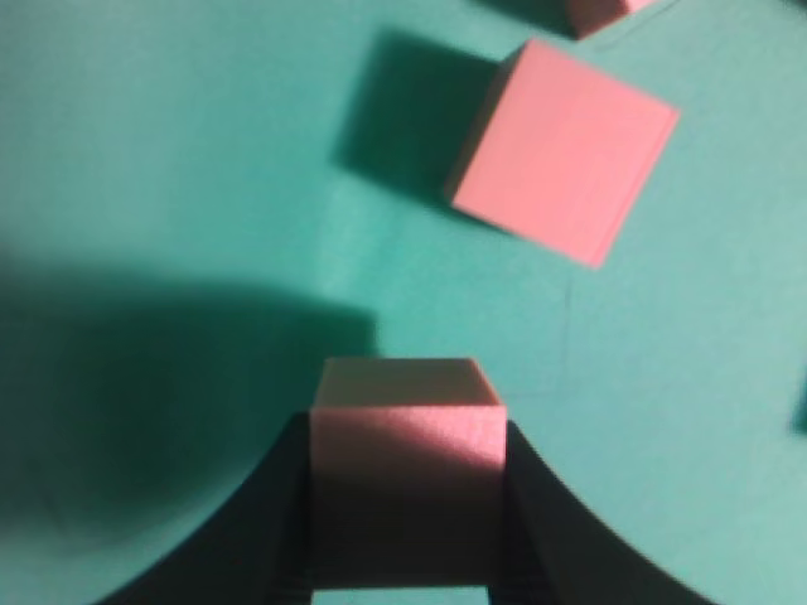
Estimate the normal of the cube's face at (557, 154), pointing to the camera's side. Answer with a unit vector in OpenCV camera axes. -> (0.03, 0.25, -0.97)
